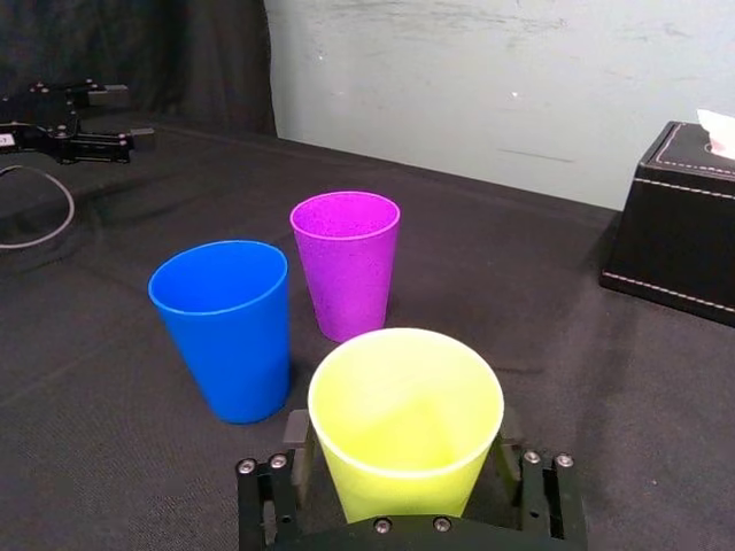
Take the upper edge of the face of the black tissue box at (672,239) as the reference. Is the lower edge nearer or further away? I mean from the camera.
further away
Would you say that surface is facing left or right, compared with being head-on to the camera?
left
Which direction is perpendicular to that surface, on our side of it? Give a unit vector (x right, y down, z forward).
x=-0.61, y=0.46, z=-0.65
